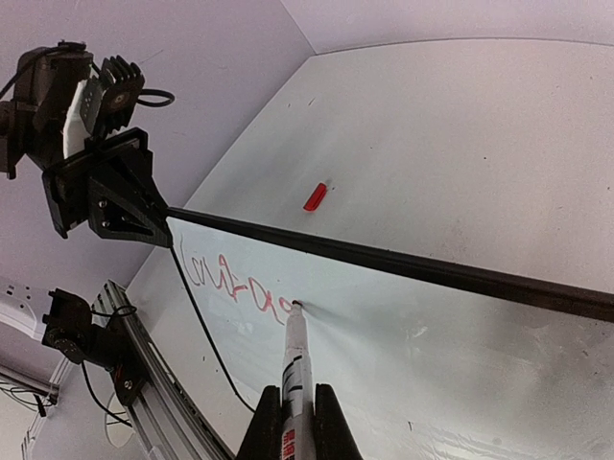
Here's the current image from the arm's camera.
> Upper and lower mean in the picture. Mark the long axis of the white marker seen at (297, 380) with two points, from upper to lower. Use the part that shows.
(296, 301) and (297, 459)
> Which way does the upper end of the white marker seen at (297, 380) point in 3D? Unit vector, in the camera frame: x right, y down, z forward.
[-0.03, -0.28, 0.96]
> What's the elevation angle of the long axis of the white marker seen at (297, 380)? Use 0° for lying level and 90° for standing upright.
29°.
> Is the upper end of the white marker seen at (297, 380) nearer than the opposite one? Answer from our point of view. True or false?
False.
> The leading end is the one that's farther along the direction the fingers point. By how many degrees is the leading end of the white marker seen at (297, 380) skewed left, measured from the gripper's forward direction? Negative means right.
1
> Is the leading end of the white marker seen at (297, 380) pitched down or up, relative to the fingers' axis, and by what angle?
Down by 10°.
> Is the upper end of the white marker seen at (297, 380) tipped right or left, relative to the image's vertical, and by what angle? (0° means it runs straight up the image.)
0°.
